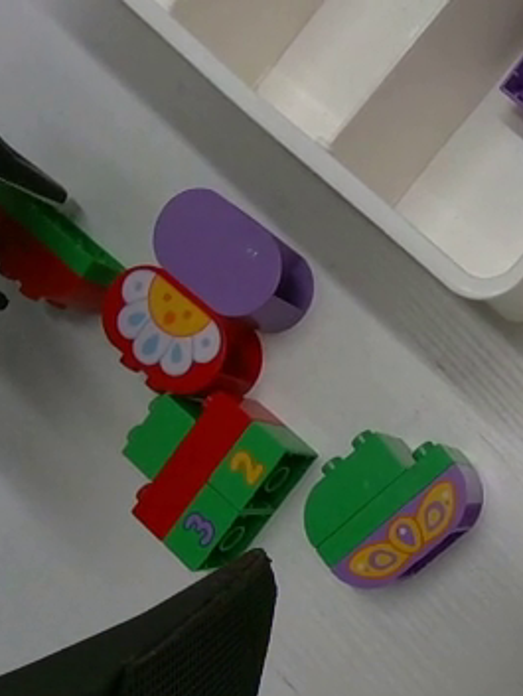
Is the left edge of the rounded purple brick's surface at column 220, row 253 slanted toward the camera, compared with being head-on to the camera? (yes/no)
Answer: No.
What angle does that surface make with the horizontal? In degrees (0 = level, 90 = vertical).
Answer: 0°.
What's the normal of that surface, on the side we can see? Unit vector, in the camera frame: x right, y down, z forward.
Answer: x=-0.45, y=-0.19, z=-0.87
